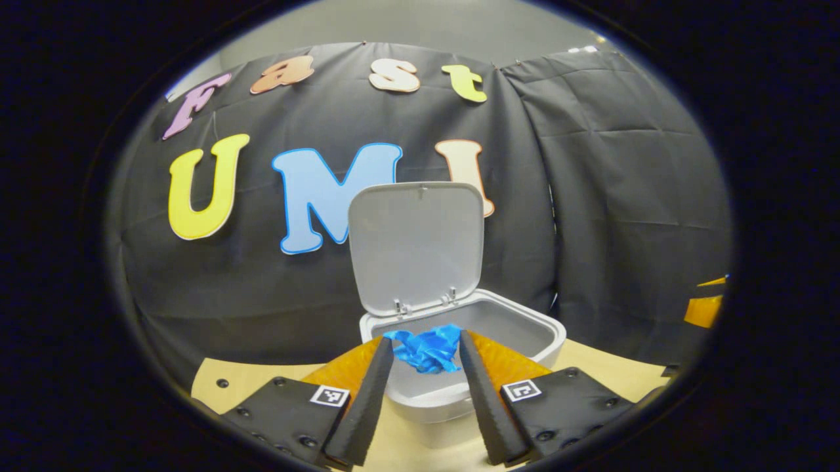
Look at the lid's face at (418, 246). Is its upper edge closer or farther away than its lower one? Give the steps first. Normal (right, down, forward): (0.35, 0.15, -0.93)
Result: closer
